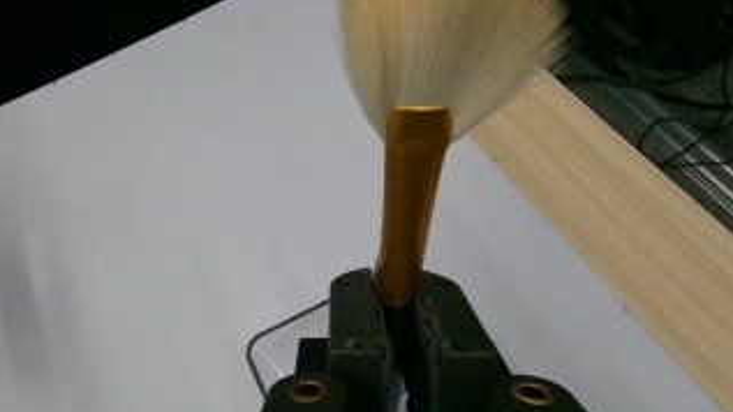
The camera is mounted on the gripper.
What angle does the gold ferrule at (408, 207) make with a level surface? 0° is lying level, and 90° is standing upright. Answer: 61 degrees
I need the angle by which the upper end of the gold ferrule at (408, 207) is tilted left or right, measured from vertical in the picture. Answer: 7 degrees right
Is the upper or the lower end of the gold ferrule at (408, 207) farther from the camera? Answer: the lower end
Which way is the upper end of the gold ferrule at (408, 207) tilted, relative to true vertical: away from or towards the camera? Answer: away from the camera
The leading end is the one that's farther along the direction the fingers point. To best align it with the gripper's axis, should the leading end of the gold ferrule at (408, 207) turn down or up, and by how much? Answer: turn it 71 degrees up
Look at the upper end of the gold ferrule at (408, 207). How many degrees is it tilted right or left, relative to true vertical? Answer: 7 degrees right
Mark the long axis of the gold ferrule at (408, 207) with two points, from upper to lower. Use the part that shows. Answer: (421, 104) and (396, 305)
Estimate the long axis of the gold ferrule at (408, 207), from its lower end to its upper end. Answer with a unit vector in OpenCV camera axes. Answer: x=0.06, y=-0.87, z=-0.48
